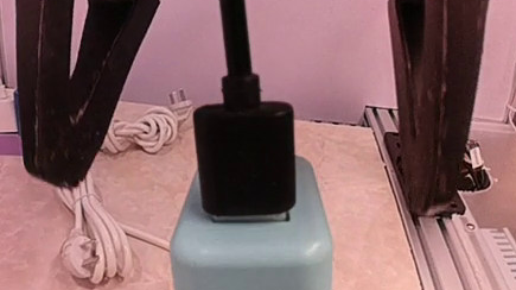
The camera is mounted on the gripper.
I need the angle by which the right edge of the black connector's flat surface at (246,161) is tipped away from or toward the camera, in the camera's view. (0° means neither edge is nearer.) Away from the camera by 4 deg.
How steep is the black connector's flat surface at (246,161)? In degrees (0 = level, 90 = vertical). 71 deg.
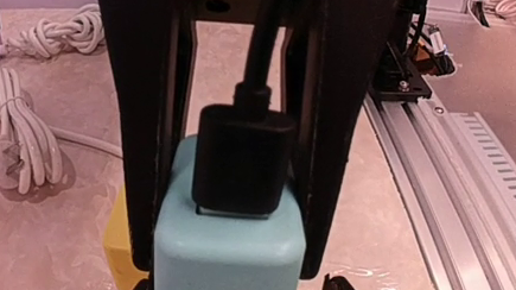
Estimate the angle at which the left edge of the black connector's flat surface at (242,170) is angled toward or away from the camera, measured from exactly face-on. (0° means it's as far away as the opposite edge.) 0 deg.
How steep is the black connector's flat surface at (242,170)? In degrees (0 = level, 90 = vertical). 74 deg.
